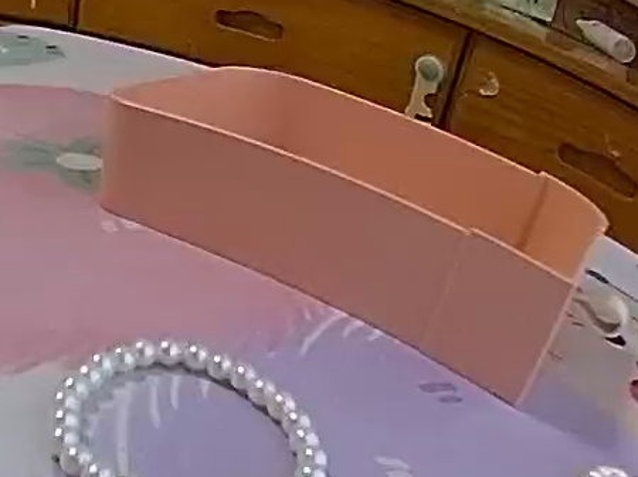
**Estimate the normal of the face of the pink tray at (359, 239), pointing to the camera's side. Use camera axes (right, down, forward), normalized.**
(-0.41, 0.26, -0.88)

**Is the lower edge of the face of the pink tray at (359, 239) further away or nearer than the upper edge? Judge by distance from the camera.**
Further away

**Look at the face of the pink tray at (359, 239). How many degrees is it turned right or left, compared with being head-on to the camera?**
Left by 23°

